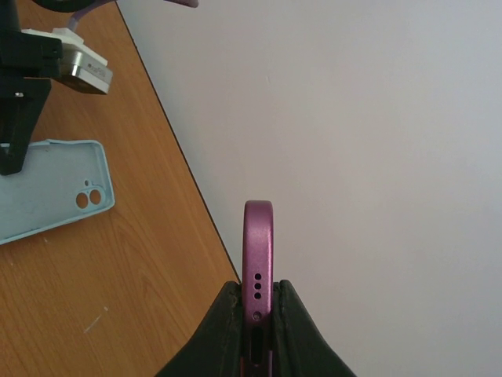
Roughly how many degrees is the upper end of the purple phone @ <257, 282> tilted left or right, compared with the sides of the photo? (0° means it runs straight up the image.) 0°
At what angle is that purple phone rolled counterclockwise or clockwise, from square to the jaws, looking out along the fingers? 1° clockwise
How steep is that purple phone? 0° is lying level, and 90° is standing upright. 17°
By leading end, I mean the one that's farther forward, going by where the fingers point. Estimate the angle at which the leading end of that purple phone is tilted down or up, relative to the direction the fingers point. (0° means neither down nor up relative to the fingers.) 50° up
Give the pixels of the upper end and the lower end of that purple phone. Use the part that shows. <258, 201> and <257, 376>
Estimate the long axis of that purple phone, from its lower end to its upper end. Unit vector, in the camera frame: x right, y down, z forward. (0.01, -0.98, 0.21)
